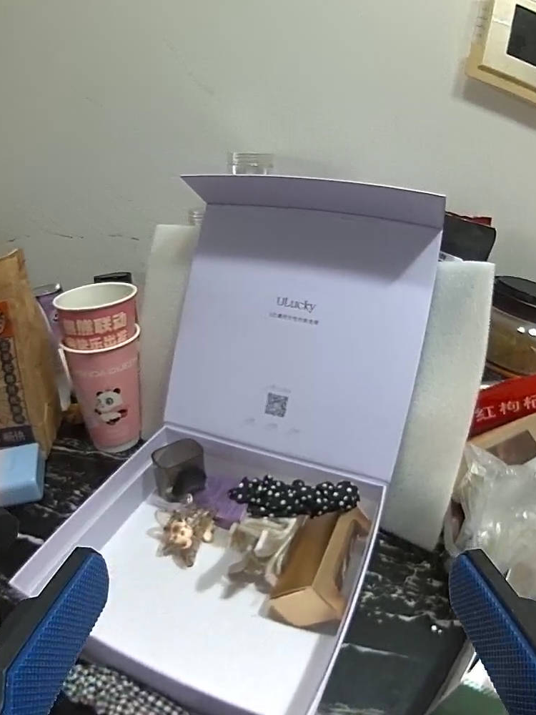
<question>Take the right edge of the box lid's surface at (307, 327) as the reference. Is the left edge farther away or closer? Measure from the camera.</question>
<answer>Farther away</answer>
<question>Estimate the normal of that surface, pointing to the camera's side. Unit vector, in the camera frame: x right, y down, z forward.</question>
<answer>[-0.33, -0.04, -0.94]</answer>
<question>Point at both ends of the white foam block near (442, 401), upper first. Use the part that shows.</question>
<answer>(471, 259) and (402, 541)</answer>
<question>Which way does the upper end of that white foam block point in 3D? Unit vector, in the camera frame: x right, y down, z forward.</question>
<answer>[0.16, -0.98, -0.14]</answer>
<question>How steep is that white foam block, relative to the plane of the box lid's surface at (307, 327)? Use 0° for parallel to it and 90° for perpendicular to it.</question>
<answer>7 deg</answer>
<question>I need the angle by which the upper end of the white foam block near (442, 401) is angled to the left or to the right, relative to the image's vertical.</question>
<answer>14 deg right</answer>
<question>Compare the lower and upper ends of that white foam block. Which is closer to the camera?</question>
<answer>Upper</answer>
